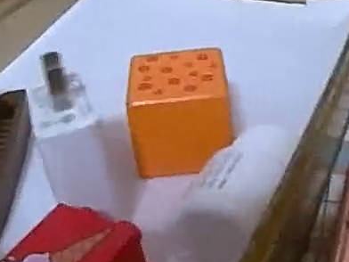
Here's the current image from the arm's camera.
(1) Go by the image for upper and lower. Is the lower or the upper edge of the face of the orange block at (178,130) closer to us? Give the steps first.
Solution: Normal (right, down, forward): (0.00, 0.55, -0.83)
Result: upper
